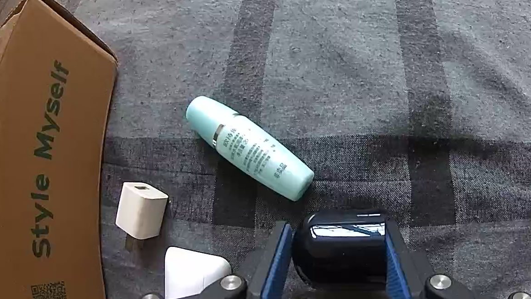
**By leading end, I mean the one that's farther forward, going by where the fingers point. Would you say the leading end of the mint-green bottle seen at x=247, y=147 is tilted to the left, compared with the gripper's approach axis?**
yes

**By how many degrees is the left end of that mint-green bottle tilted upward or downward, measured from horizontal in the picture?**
36° up

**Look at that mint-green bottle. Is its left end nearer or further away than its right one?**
further away

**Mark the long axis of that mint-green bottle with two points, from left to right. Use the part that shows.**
x=189, y=103 and x=307, y=190

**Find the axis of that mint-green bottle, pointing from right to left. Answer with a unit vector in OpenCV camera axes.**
[-0.77, -0.54, 0.35]

